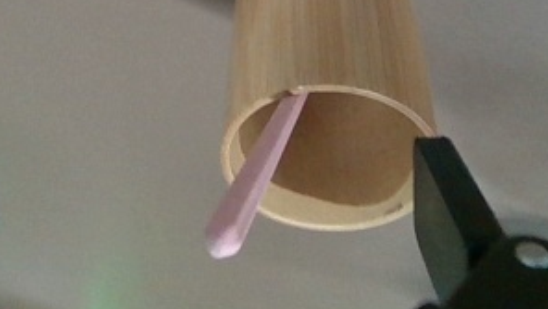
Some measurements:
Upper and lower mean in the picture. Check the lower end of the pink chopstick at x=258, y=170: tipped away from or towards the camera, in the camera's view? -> towards
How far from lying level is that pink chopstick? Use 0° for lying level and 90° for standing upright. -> 63 degrees
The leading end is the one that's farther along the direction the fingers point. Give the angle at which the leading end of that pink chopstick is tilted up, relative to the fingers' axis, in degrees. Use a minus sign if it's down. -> 1
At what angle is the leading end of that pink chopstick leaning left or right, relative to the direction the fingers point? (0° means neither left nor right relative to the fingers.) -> right by 16 degrees
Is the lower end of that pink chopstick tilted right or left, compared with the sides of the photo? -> left
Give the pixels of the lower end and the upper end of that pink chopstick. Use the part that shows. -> x=213, y=257 and x=300, y=89
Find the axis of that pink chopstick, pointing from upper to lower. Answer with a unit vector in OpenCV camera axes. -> [-0.24, 0.45, -0.86]
